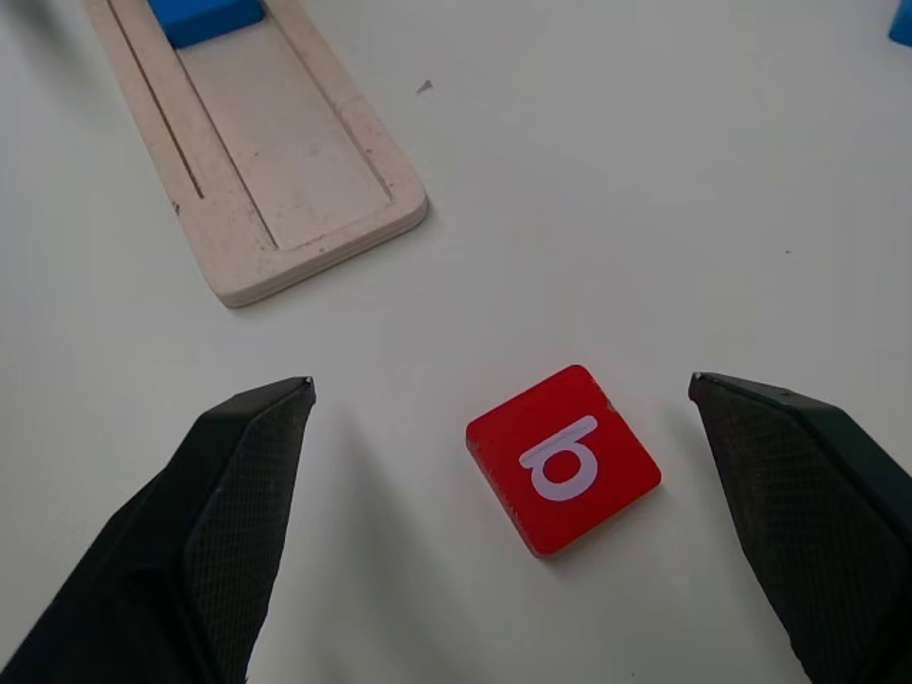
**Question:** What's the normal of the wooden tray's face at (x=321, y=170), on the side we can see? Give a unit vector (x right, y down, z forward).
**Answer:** [0.08, -0.43, -0.90]

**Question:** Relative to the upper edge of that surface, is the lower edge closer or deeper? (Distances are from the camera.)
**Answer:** closer

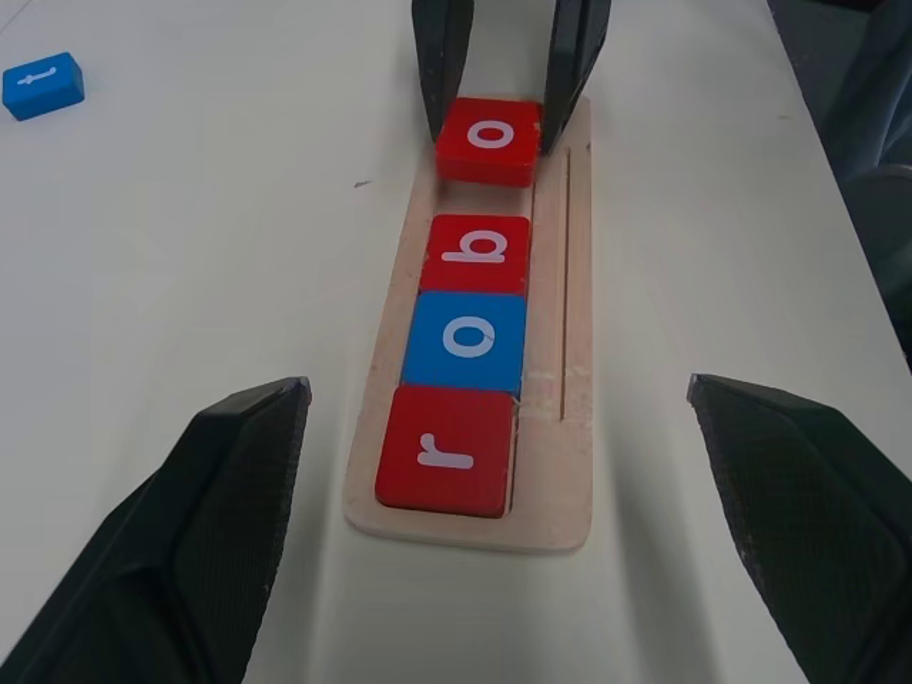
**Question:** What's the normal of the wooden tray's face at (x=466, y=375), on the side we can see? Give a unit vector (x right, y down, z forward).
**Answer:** [-0.08, -0.55, -0.83]

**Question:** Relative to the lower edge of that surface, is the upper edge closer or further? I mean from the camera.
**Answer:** further

